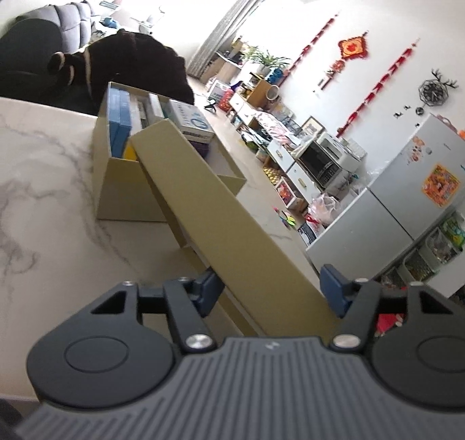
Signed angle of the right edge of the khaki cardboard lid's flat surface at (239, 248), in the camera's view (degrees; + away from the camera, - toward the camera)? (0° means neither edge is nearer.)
0

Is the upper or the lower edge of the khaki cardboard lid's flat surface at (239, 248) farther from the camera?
Upper.

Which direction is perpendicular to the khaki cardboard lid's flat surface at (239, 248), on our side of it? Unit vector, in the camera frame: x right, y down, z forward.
[-0.02, -0.35, -0.94]

